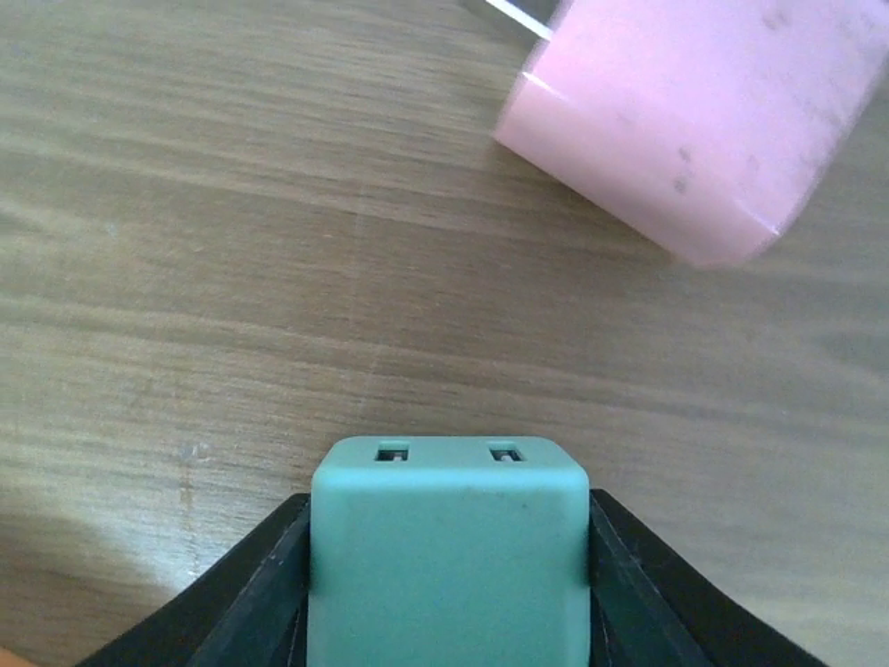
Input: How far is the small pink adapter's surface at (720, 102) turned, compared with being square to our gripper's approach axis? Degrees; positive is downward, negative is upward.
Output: -22
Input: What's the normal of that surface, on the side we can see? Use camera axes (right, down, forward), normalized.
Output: (0.03, 0.08, -1.00)
